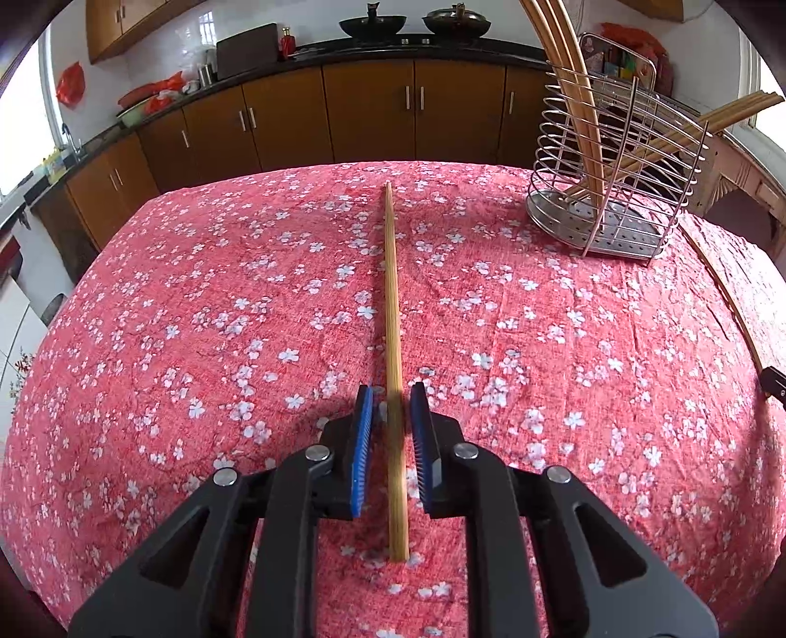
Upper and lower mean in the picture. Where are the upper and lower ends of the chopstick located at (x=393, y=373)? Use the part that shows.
(x=388, y=181) and (x=399, y=562)
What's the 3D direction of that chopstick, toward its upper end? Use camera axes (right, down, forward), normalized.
(-0.02, -0.78, 0.63)
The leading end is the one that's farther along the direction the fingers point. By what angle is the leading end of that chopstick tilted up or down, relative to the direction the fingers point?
up by 36°
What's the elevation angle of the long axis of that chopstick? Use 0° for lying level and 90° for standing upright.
0°
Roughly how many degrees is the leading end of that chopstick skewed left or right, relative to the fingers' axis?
left by 1°
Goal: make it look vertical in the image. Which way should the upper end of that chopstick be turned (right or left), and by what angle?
turn it right by 2°
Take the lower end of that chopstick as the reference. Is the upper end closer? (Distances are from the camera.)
no
